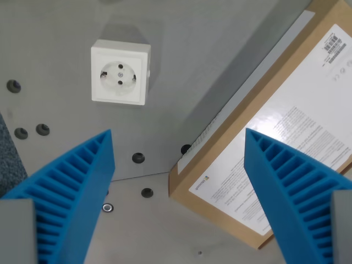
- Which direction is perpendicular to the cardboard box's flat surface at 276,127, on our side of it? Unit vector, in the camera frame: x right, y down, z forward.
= (-0.01, 0.41, -0.91)
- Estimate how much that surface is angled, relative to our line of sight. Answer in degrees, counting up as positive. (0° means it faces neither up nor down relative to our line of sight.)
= -24
